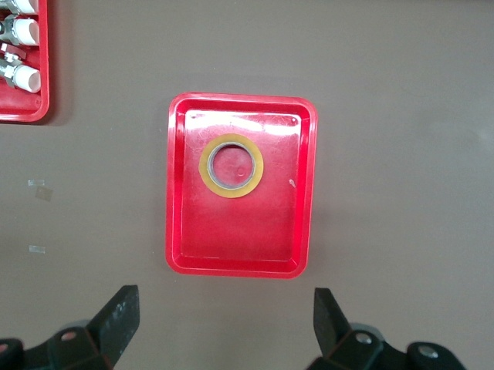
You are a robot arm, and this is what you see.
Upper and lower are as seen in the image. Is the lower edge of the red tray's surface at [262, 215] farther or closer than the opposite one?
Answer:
farther
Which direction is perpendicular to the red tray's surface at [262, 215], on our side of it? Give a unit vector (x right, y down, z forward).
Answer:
(-0.01, 0.09, -1.00)
